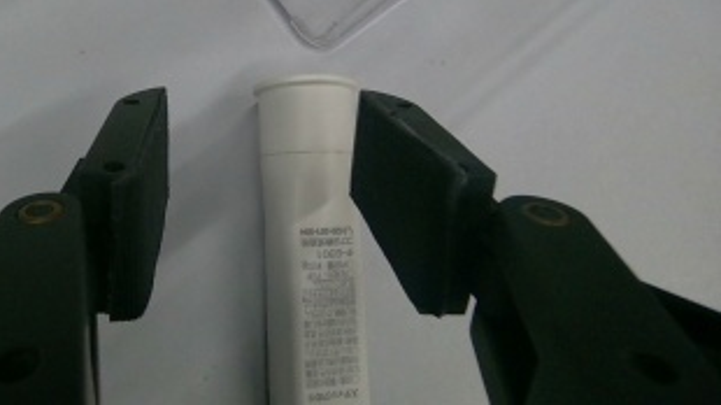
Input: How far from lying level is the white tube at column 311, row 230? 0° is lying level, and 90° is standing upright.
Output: 2°
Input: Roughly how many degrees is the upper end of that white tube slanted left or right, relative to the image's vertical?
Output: 4° left
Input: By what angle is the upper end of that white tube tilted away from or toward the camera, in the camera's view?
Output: 4° toward the camera
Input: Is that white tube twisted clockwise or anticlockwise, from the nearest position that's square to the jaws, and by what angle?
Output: 3° anticlockwise
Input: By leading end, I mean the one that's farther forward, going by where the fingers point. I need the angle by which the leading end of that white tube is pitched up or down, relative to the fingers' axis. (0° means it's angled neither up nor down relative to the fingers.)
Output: 64° up
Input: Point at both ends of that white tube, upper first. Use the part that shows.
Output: column 301, row 75 and column 322, row 404
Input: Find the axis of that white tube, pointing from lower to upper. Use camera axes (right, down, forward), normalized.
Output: x=-0.06, y=-1.00, z=-0.02
